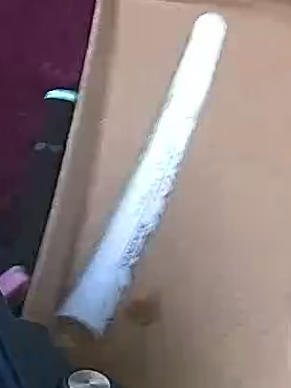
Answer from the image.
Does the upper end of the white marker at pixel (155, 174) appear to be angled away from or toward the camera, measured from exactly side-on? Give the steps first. Ends: upper (216, 13); lower (77, 327)
Axis, lower to upper (right, down, forward): (0.35, -0.72, 0.59)
Result: Away from the camera
